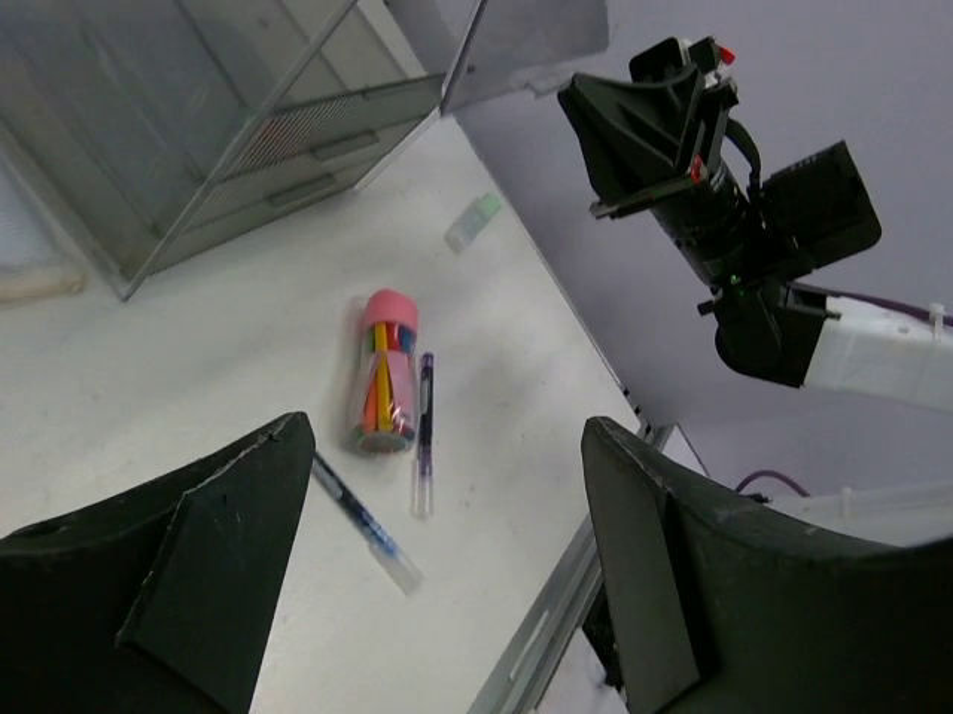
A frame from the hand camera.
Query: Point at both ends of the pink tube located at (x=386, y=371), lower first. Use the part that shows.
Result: (x=380, y=453) and (x=391, y=289)
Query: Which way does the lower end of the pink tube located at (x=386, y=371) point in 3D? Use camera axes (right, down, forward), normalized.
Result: x=0.03, y=0.81, z=-0.59
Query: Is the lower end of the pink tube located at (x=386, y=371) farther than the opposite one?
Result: no
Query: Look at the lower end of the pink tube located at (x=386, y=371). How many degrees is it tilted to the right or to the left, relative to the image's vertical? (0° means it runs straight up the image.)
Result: to the left by 4°
